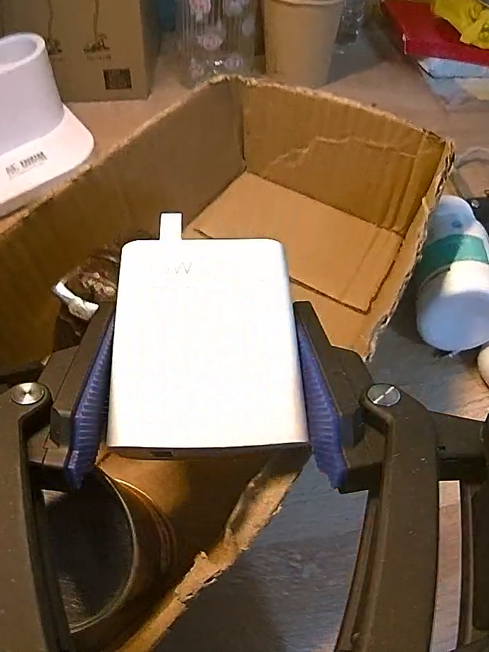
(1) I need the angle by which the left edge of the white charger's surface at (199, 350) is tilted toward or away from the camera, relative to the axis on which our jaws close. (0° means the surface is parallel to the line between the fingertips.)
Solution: 0 degrees.
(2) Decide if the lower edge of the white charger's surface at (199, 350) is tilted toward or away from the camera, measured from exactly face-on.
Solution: Toward.
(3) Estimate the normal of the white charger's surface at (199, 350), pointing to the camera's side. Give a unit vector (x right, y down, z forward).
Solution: [0.09, -0.39, -0.92]
